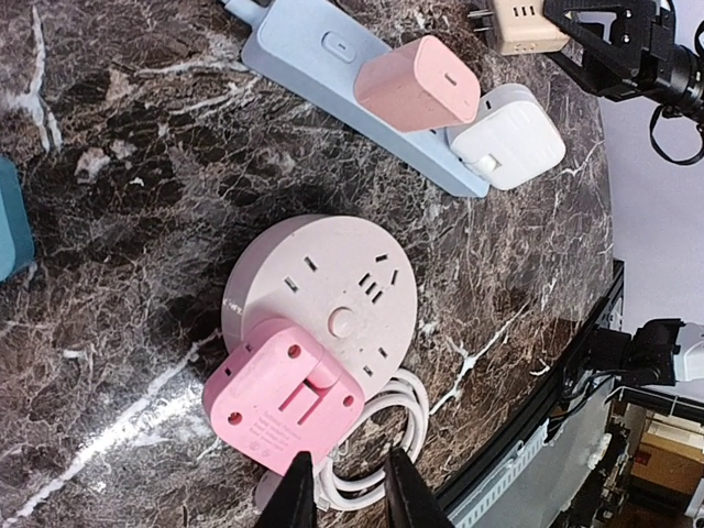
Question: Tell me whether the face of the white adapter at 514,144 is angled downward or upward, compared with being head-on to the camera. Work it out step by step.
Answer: Normal (right, down, forward): (0.00, 0.89, -0.46)
Result: downward

